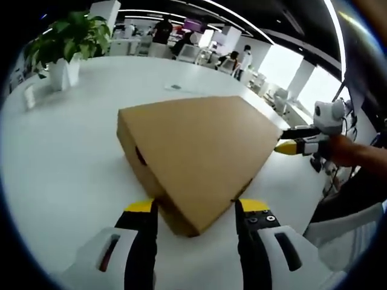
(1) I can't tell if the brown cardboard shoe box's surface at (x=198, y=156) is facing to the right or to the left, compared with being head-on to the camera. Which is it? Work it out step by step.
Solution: Normal (right, down, forward): [0.32, -0.63, -0.71]
Result: right
